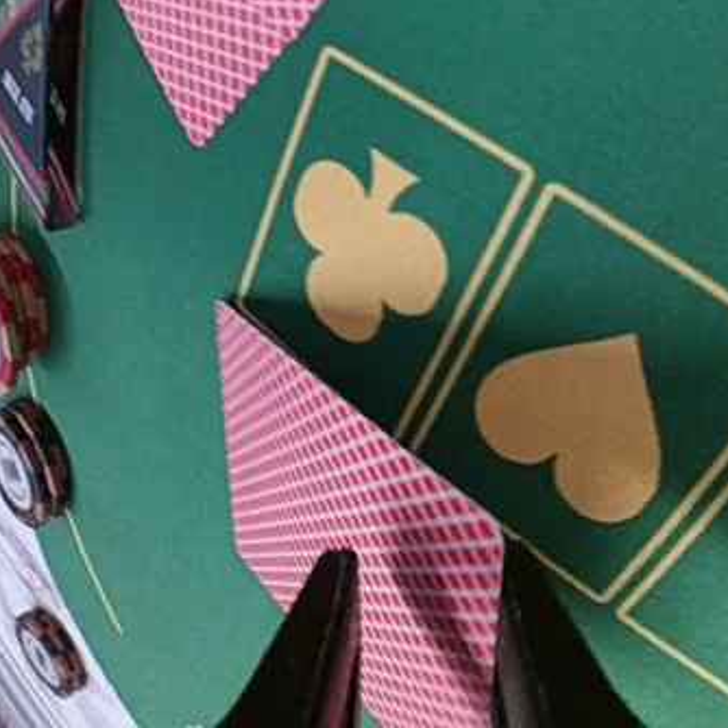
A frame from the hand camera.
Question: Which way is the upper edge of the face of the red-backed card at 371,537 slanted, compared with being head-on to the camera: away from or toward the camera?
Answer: toward

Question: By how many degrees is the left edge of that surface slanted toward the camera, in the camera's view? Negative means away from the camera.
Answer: -60

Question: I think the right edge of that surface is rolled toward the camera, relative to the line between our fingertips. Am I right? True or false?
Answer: true

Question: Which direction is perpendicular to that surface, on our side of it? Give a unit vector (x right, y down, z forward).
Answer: (-0.84, 0.16, -0.52)

